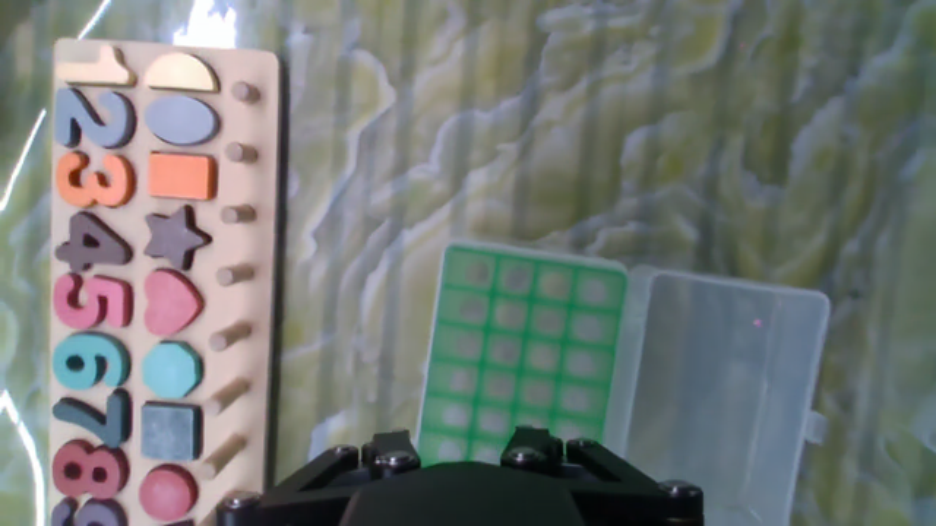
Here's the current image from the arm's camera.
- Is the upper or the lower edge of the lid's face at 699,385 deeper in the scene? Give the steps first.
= Normal (right, down, forward): x=-0.04, y=0.10, z=-0.99
Result: lower
